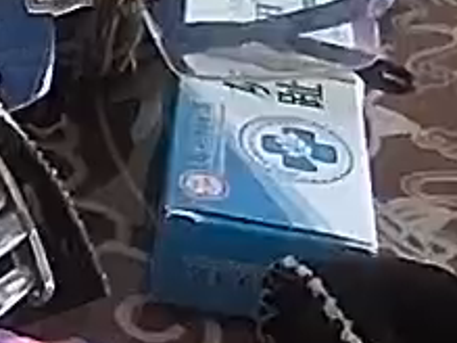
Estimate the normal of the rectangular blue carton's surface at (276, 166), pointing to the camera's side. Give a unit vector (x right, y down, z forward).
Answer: x=0.19, y=-0.83, z=-0.53
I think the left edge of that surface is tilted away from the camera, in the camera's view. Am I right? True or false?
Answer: false
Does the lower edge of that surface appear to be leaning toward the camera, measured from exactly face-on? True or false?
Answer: true
